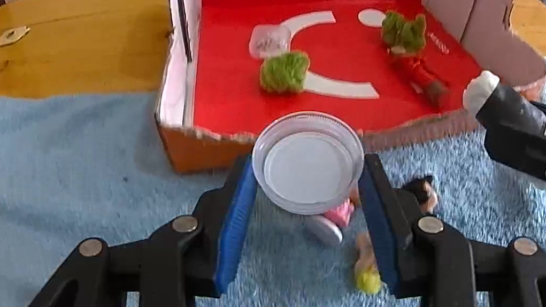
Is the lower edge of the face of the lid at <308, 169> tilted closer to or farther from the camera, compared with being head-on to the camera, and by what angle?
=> Closer to the camera by 13 deg.
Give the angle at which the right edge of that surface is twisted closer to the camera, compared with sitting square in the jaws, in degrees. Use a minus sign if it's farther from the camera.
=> -2
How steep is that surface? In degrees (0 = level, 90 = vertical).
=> 20 deg.
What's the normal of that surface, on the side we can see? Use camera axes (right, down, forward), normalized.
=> x=-0.05, y=-0.28, z=-0.96
